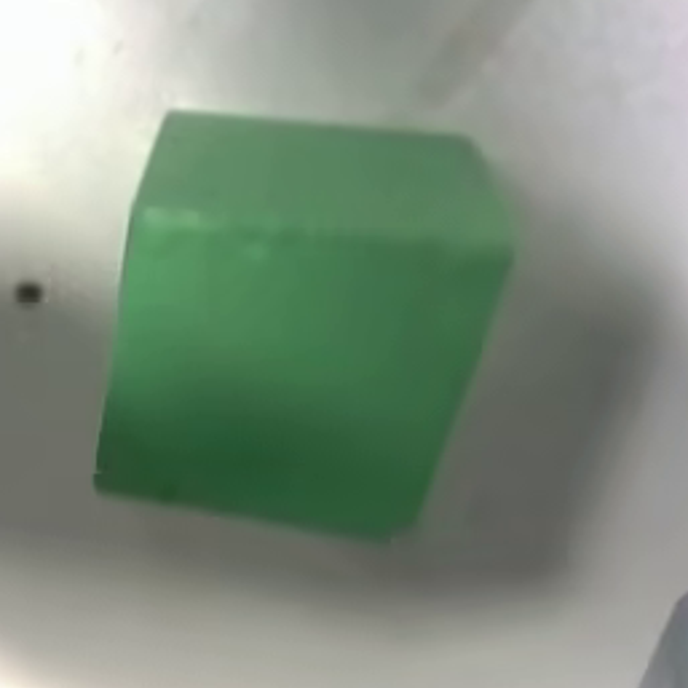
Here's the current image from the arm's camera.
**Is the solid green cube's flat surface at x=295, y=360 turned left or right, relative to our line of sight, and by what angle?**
3 degrees right.

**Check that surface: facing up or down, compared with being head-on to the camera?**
Down.

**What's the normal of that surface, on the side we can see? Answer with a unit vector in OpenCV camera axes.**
x=0.08, y=0.44, z=-0.89

